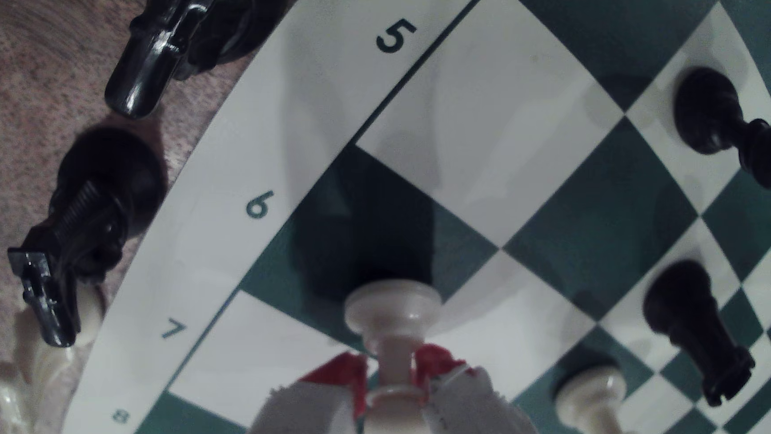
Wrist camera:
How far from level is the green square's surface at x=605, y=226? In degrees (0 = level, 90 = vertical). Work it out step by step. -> Normal (right, down, forward): (0.11, 0.50, -0.86)
Up: (0.11, 0.50, -0.86)
Result: 0 degrees
